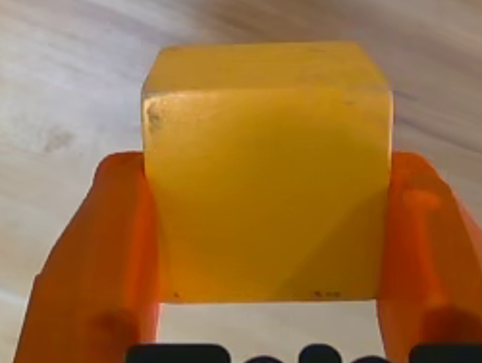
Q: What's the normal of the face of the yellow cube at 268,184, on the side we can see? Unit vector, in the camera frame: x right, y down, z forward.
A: (-0.03, 0.43, -0.90)
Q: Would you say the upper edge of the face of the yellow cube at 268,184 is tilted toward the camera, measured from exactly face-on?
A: yes
